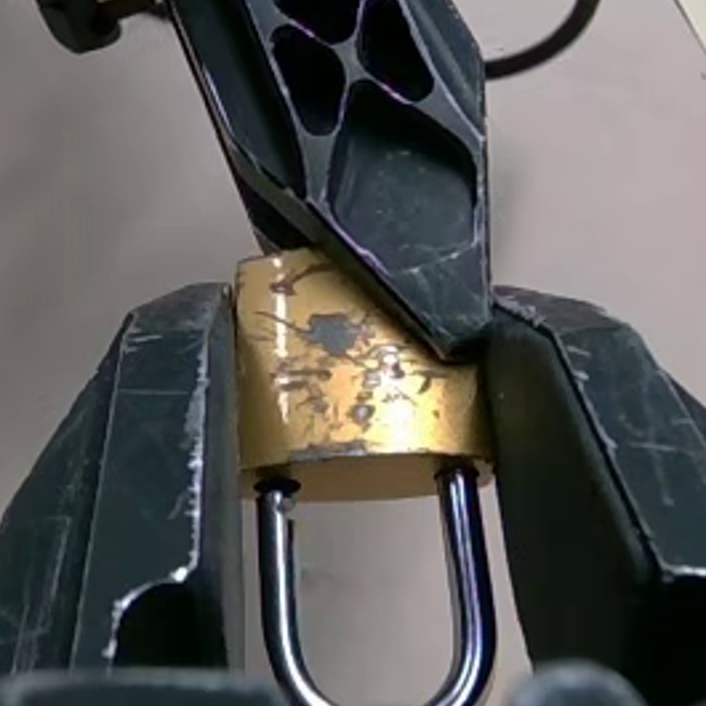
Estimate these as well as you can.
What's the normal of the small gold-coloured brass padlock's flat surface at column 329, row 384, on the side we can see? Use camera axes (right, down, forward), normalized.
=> (-0.02, -0.45, -0.89)
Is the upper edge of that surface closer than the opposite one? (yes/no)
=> No.
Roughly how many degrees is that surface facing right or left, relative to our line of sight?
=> Left by 2 degrees.
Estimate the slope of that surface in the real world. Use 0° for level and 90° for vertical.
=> 25 degrees.
